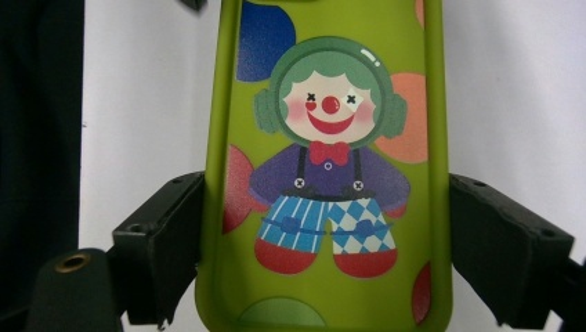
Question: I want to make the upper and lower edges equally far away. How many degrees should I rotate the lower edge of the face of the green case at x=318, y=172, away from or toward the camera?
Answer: Turn it 7° away from the camera

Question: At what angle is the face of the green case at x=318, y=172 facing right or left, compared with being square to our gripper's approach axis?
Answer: 1° left

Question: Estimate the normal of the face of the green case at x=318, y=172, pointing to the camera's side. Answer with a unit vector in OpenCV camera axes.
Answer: (-0.01, -0.13, -0.99)

